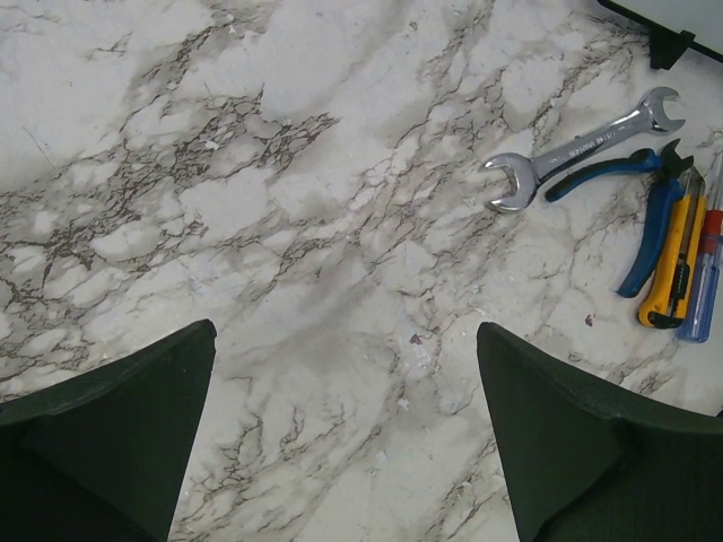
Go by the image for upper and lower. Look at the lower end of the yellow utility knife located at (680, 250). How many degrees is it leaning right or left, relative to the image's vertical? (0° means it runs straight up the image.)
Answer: 14° left
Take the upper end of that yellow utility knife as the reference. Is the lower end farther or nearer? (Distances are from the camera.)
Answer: nearer
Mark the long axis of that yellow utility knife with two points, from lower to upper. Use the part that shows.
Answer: (660, 329) and (701, 168)
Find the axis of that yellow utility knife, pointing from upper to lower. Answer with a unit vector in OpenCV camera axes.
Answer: [-0.37, 0.90, -0.21]
